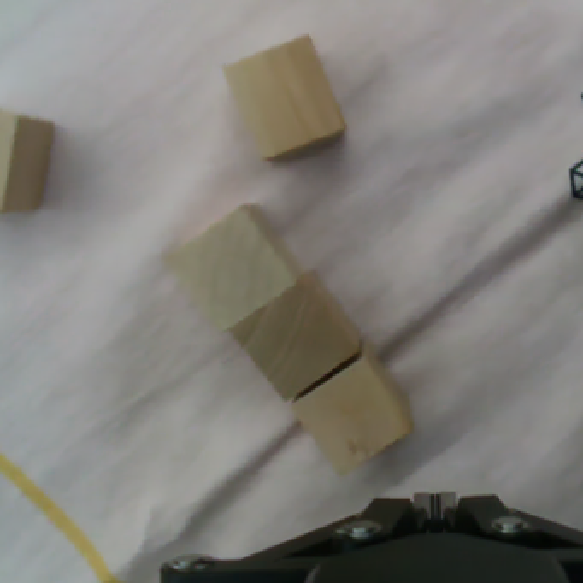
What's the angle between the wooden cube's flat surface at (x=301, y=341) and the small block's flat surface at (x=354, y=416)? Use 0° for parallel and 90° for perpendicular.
3 deg
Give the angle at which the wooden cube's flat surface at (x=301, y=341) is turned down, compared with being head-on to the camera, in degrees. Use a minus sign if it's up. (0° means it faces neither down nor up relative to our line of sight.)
12
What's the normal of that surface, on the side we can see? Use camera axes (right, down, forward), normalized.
x=-0.07, y=0.15, z=-0.99
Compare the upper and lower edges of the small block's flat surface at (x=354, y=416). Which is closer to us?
the upper edge
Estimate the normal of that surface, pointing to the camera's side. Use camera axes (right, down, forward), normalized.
x=-0.10, y=0.11, z=-0.99
